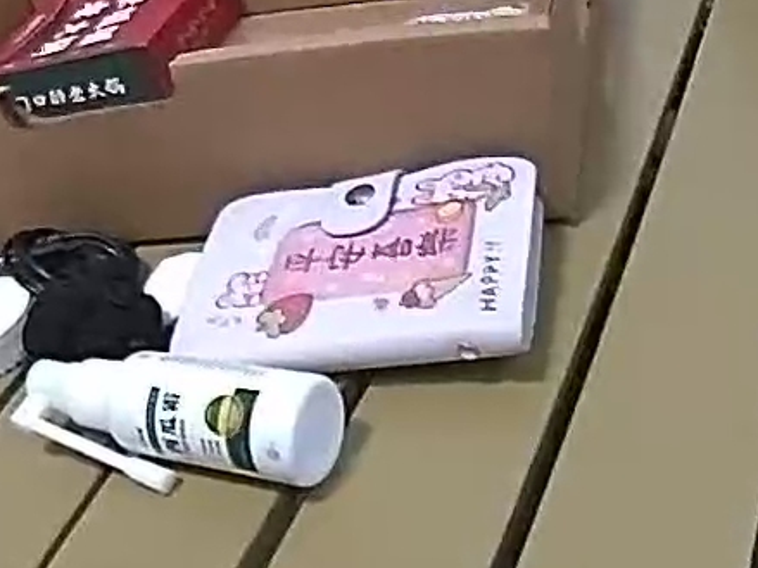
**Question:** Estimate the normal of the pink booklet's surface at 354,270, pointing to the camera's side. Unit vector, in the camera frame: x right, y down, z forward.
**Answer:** (-0.30, -0.69, -0.66)

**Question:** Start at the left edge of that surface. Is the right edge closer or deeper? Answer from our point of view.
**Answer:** Closer.

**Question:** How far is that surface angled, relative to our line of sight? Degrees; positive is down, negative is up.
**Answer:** -47

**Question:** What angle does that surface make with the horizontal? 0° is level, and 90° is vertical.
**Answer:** 10 degrees.

